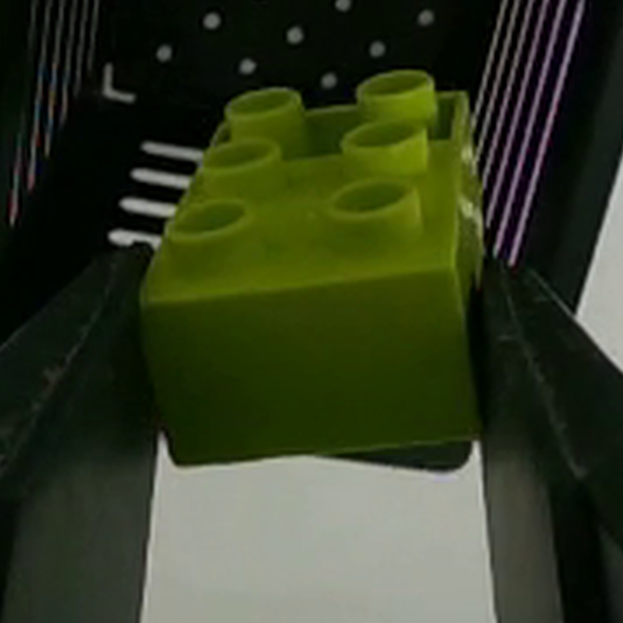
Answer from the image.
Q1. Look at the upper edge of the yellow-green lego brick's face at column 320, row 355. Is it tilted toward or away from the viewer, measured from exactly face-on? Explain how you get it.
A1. Normal (right, down, forward): (-0.12, 0.43, -0.90)
Result: Toward.

